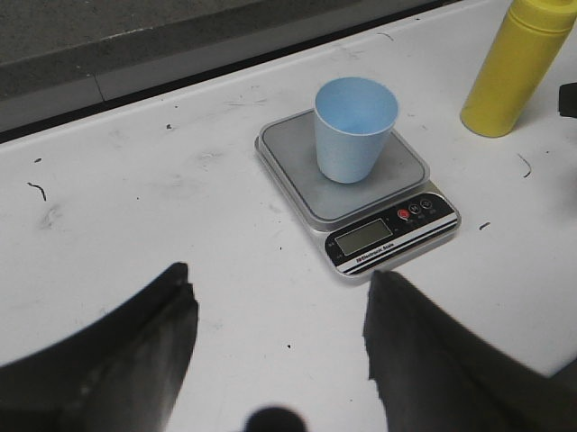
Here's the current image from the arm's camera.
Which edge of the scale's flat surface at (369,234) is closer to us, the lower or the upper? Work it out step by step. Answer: Normal (right, down, forward): (0.09, -0.48, -0.87)
Result: Lower.
